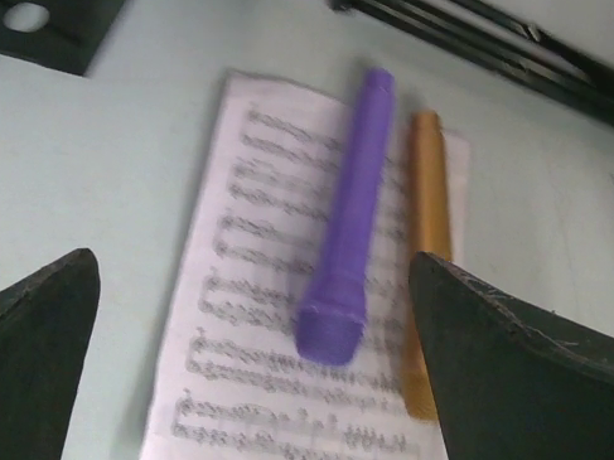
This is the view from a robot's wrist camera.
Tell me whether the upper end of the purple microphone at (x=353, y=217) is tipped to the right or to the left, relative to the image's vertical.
To the right
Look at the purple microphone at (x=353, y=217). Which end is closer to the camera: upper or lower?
The lower end
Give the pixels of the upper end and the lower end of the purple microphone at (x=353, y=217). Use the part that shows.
(x=385, y=69) and (x=321, y=363)
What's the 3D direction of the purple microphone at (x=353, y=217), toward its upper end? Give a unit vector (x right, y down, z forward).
[0.23, -0.89, 0.38]
